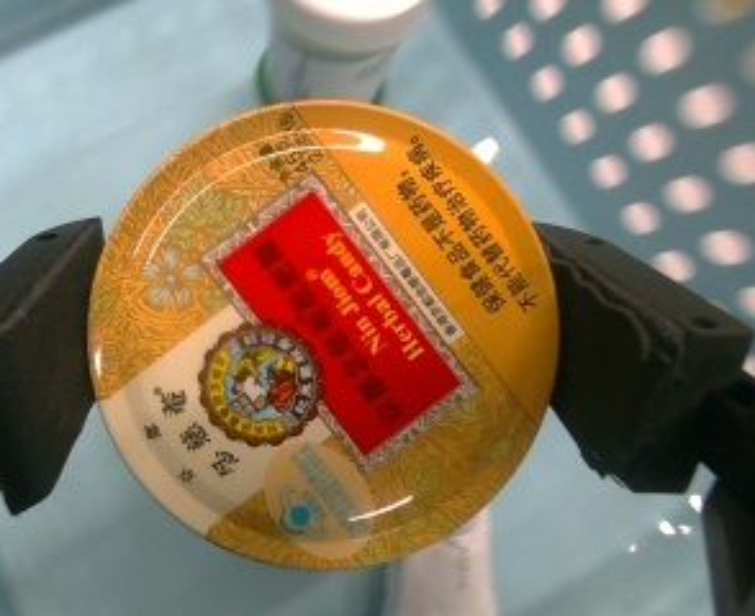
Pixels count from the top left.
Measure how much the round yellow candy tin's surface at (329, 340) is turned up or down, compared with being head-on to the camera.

5° down.

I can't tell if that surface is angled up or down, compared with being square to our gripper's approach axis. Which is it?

Up.

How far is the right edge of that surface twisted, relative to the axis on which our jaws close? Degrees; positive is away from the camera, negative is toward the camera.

-1

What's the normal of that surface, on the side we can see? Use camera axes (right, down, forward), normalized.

x=0.16, y=0.03, z=-0.99

